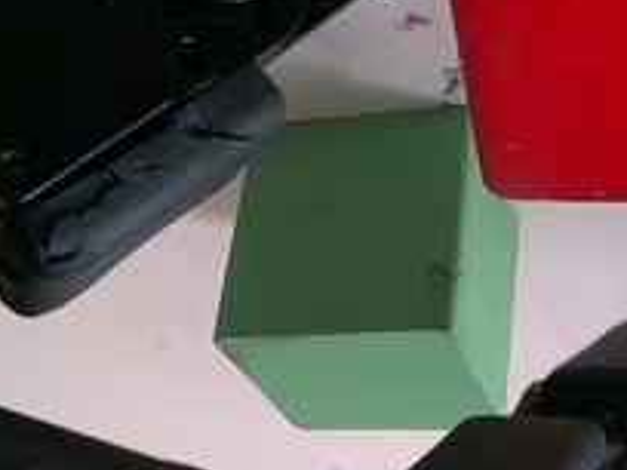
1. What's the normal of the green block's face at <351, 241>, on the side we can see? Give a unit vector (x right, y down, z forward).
x=-0.32, y=-0.53, z=-0.79
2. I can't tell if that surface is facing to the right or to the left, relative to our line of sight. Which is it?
Left.
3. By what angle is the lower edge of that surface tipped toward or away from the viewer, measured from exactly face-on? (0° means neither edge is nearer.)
Toward by 33°.
